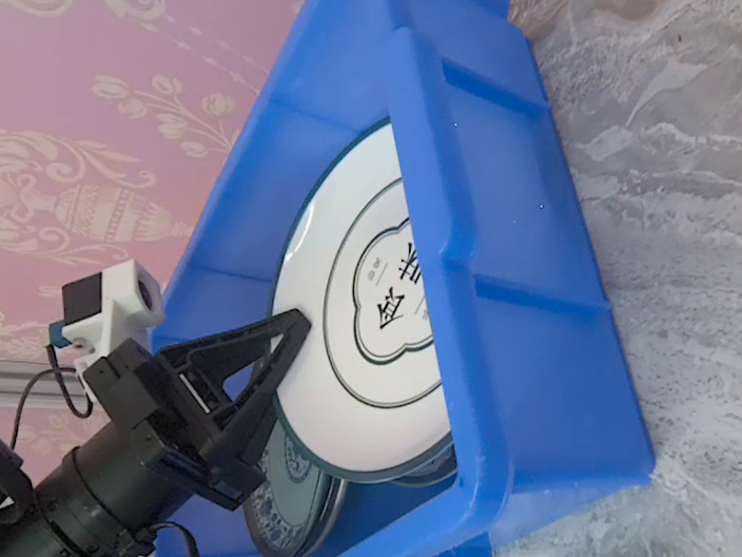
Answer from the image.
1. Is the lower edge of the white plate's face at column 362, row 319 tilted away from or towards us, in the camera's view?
towards
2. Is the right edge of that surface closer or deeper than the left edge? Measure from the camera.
closer
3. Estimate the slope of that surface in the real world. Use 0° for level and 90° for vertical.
18°
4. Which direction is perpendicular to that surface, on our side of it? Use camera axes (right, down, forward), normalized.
[-0.68, -0.30, -0.67]
